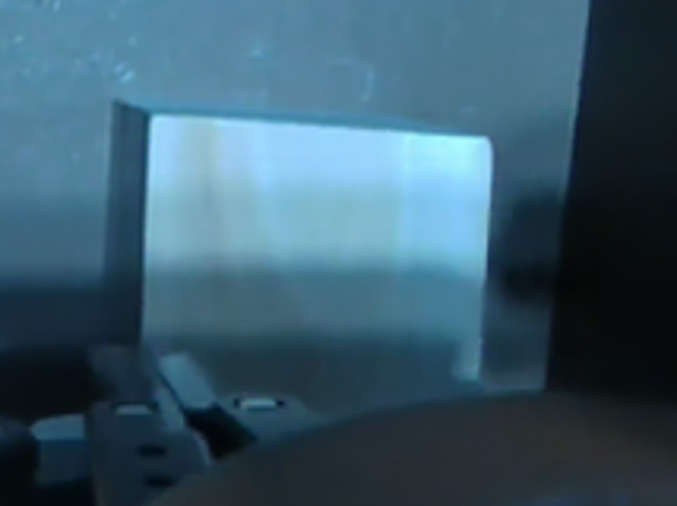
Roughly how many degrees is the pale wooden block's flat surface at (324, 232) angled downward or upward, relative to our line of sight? downward by 5°
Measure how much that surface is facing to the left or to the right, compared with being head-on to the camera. to the right by 14°
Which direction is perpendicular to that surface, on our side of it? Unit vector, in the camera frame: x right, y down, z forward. x=0.25, y=0.09, z=-0.96
